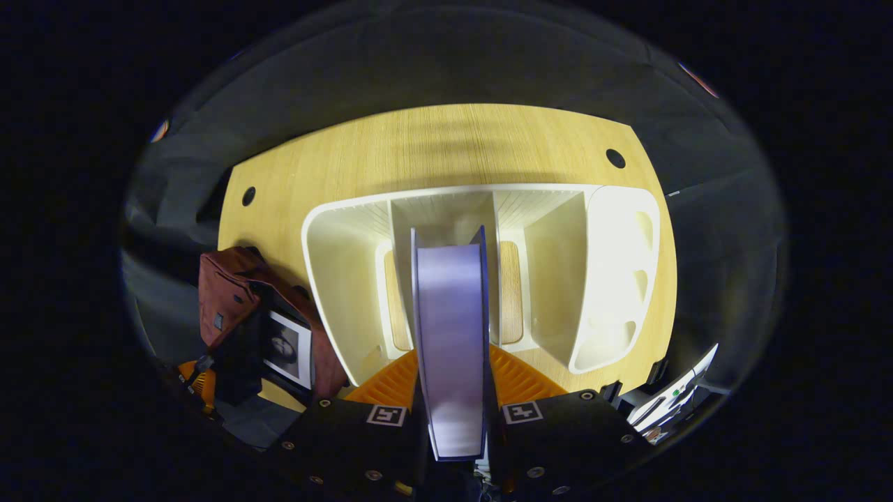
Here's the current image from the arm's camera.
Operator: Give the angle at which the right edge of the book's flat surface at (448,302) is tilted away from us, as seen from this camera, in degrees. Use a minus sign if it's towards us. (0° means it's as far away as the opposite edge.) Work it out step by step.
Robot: Normal (right, down, forward): [-0.04, -0.11, -0.99]
Result: -1
